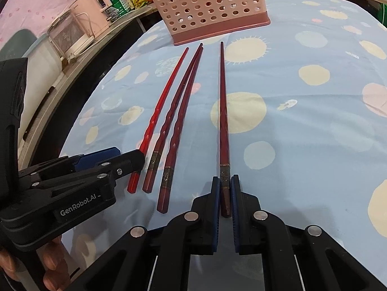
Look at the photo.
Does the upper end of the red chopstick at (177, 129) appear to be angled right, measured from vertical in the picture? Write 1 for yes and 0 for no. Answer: 1
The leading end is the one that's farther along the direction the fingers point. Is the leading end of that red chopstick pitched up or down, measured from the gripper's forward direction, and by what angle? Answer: Up by 44 deg
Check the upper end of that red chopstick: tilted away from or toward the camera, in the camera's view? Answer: Away
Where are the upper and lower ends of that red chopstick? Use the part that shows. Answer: (202, 47) and (161, 213)
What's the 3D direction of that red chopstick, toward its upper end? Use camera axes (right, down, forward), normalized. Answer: (0.15, -0.87, 0.46)
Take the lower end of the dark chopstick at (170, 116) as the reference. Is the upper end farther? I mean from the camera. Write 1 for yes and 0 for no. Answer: 1
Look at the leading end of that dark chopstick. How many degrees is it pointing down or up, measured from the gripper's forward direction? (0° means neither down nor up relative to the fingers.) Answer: Up by 45 deg
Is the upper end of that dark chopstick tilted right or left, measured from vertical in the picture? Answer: Right
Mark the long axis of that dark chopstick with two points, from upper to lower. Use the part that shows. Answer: (202, 43) and (146, 192)
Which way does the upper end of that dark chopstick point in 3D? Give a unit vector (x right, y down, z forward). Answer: (0.21, -0.87, 0.44)
